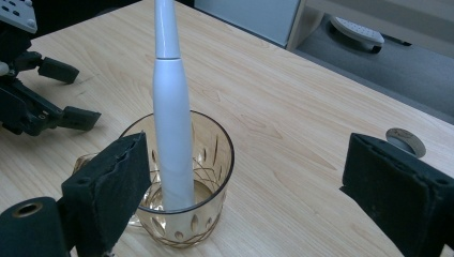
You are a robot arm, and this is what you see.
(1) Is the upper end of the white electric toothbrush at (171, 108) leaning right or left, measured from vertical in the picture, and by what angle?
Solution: 4 degrees left
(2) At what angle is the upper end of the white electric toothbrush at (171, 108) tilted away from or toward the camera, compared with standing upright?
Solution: 31 degrees away from the camera
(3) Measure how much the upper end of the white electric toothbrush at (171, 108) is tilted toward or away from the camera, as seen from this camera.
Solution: 17 degrees toward the camera
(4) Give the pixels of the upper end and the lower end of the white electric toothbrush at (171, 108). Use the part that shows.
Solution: (164, 0) and (178, 209)
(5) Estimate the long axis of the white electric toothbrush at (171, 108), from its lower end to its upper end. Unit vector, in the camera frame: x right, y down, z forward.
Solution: [0.01, -0.94, -0.34]
